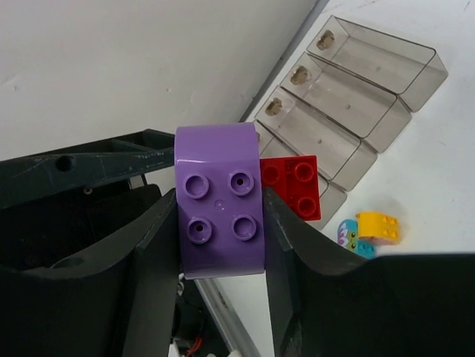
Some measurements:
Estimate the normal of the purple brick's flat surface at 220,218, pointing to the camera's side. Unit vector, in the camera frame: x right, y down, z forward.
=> x=0.06, y=0.03, z=-1.00
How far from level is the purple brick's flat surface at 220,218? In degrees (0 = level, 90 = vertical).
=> 53 degrees
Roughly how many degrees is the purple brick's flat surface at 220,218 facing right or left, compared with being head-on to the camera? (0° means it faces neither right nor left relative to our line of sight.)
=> right by 1 degree
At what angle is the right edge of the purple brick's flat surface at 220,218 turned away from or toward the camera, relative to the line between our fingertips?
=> away by 4 degrees
